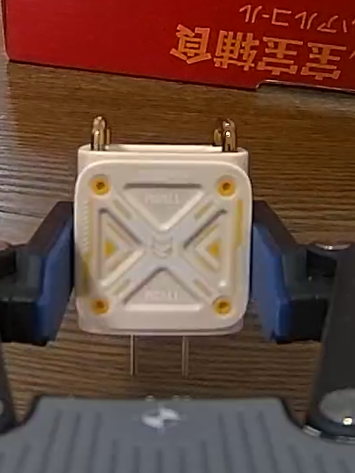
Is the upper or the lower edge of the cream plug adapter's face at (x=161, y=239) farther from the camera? lower
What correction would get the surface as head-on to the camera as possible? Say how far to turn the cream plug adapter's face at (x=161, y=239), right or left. turn it 3° left
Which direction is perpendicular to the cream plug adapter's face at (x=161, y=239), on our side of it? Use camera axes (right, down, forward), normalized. (0.07, 0.24, -0.97)
